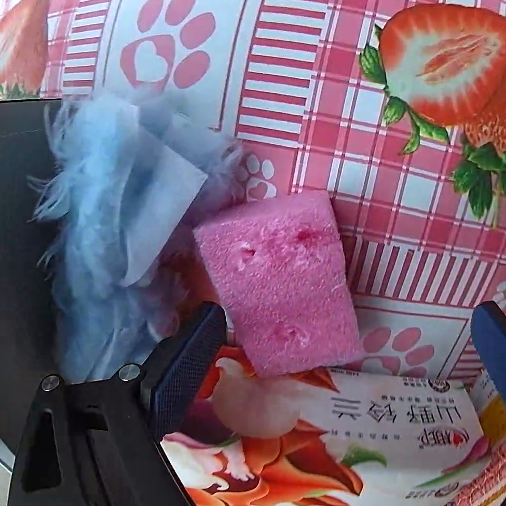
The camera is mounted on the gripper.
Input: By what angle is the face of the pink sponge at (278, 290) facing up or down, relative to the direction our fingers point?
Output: Down by 5 degrees
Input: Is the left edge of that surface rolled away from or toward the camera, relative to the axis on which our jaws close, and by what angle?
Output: Toward the camera by 6 degrees
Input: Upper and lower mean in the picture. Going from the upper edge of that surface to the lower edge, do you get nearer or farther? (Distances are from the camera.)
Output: Farther
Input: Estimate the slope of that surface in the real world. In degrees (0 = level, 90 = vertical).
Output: 4 degrees
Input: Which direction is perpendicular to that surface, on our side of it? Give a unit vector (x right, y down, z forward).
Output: (-0.16, 0.44, -0.88)
